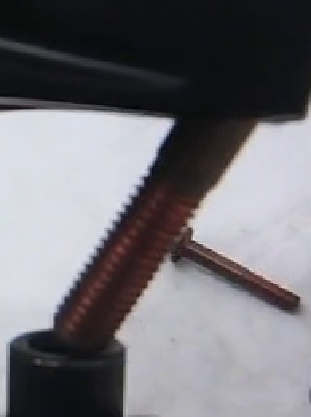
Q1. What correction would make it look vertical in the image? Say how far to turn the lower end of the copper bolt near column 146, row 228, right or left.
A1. Turn it 32° right.

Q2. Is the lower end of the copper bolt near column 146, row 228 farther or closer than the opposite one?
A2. Farther.

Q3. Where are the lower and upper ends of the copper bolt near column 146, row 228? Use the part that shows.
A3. column 71, row 349 and column 225, row 103

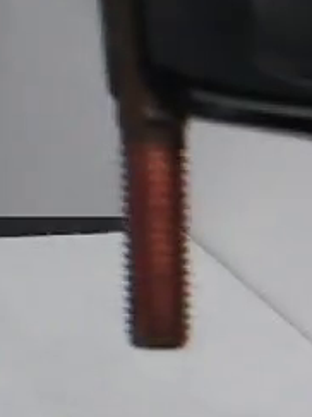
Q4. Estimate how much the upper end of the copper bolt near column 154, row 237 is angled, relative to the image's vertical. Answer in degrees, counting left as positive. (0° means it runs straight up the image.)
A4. 3

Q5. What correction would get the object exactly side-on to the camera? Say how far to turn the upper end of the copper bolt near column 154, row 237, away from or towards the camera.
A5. Turn it 1° towards the camera.

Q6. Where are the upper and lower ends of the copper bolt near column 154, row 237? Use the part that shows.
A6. column 148, row 121 and column 160, row 349

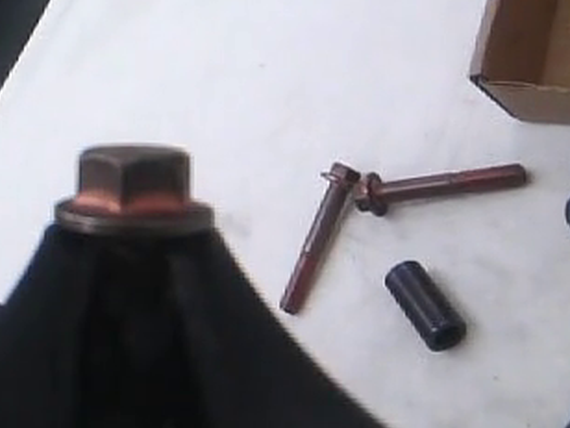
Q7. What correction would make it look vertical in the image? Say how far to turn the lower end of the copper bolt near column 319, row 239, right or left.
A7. Turn it 22° right.

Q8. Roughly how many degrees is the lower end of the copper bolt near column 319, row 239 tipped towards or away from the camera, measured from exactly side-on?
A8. 1° away from the camera.

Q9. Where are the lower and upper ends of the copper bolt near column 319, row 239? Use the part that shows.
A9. column 289, row 313 and column 348, row 166

